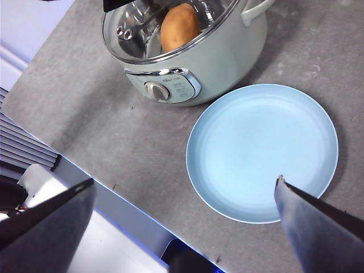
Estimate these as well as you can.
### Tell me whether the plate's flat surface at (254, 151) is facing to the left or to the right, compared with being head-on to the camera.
Left.

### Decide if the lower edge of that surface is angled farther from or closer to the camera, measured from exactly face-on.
Closer.

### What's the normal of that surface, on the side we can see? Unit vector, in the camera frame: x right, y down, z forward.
(-0.43, -0.38, -0.82)

